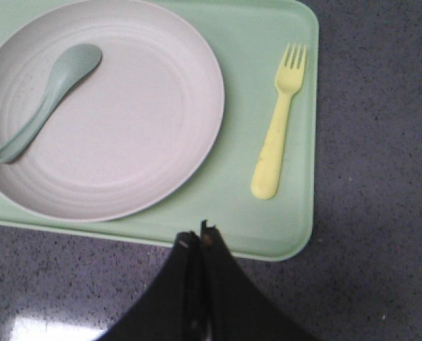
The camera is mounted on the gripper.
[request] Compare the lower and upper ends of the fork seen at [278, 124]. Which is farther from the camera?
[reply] the upper end
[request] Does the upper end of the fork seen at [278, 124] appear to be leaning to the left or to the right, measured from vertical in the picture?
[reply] to the right
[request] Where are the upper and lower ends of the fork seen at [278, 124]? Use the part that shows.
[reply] [298, 44] and [261, 198]
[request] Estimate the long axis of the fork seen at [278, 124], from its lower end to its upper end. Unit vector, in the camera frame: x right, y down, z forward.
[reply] x=0.27, y=-0.90, z=0.35
